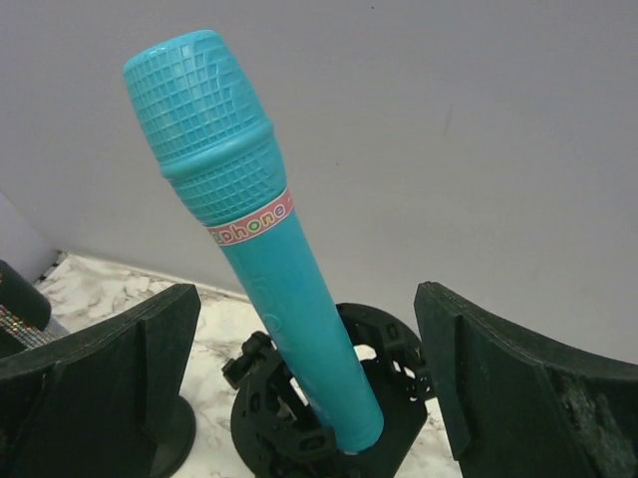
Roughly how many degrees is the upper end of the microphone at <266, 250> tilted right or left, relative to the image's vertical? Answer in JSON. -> {"direction": "left", "degrees": 26}
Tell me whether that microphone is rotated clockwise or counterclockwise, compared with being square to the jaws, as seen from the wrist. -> counterclockwise
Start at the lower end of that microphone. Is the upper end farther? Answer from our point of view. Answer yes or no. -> no
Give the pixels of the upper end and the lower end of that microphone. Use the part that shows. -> <166, 41> and <364, 450>
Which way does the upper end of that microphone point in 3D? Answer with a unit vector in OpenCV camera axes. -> (-0.34, -0.84, -0.43)
